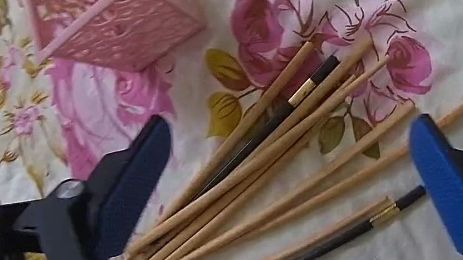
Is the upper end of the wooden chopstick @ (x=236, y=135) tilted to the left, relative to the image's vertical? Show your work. Ends: upper (x=312, y=43); lower (x=160, y=225)
Result: no
